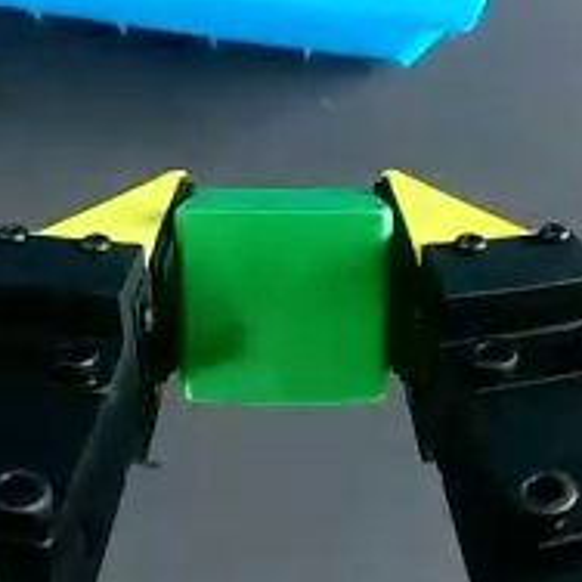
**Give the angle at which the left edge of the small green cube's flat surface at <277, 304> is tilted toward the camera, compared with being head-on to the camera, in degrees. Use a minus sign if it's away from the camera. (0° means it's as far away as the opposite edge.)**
0

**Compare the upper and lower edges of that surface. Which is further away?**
Lower.

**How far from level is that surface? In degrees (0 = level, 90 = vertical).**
7 degrees.

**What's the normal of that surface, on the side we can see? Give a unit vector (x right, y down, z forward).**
x=0.02, y=0.21, z=-0.98

